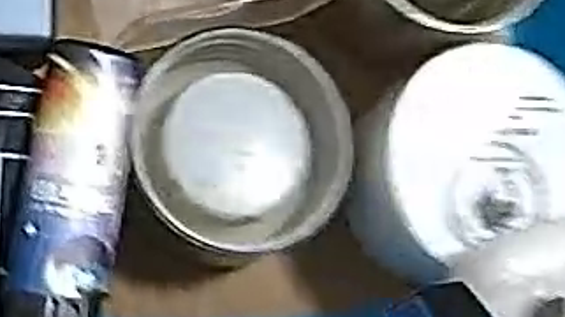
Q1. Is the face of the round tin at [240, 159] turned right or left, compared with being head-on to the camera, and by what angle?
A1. 18 deg right

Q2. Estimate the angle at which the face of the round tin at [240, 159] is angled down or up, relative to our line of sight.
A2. 8 deg up

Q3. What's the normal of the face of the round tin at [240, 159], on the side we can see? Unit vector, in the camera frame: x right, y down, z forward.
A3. x=0.35, y=-0.13, z=-0.93

